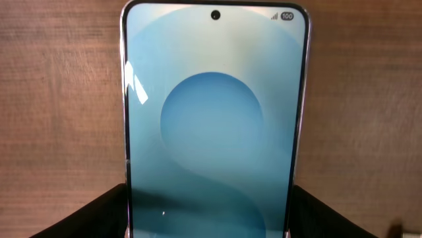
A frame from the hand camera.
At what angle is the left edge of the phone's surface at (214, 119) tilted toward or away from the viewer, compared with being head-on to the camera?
Toward by 2 degrees
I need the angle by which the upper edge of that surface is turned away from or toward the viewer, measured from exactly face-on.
Toward by 9 degrees
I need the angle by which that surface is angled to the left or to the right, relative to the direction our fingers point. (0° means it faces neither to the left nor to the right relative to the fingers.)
Right by 2 degrees
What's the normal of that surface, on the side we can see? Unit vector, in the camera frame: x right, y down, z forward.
(0.02, 0.16, -0.99)
